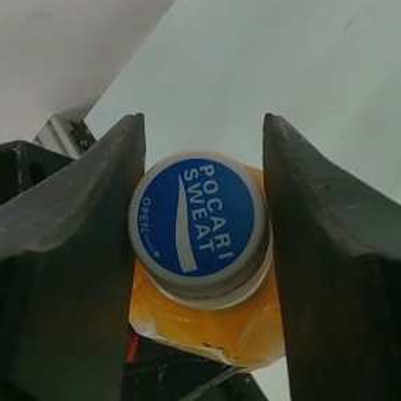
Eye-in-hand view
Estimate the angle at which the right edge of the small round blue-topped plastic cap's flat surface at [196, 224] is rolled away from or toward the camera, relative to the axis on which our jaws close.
4° toward the camera.
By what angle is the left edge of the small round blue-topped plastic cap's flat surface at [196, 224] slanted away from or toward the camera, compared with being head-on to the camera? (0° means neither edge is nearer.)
6° away from the camera.
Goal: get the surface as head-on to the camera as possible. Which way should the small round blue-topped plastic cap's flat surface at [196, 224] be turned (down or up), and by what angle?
Turn it 14° down.
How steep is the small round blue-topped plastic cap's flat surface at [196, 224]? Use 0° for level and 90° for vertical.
31°.
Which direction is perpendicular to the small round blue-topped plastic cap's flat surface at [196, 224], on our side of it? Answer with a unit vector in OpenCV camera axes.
[-0.09, -0.29, -0.95]
